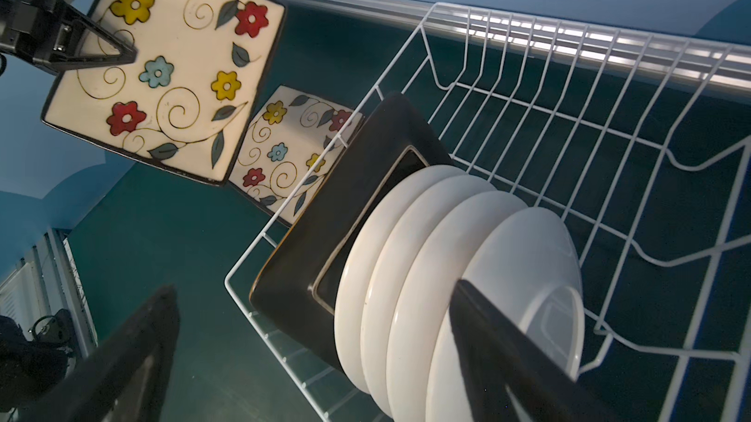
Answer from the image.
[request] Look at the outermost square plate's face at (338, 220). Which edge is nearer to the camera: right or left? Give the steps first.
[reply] Normal (right, down, forward): x=0.39, y=0.08, z=-0.92
Result: the left edge
